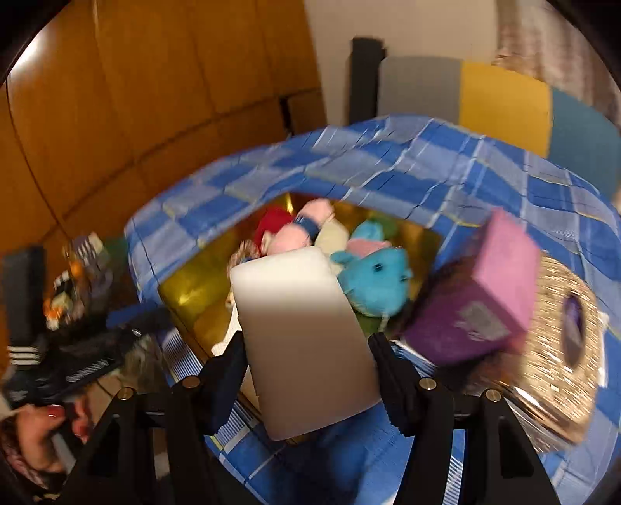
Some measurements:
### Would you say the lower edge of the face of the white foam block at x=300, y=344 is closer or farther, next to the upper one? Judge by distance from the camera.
closer

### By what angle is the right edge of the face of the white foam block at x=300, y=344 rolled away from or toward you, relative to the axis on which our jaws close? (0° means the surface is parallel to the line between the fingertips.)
2 deg toward me

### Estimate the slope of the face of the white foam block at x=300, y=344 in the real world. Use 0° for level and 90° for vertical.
12 deg

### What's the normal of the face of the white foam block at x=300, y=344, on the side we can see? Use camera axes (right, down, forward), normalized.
[-0.03, -0.64, -0.77]

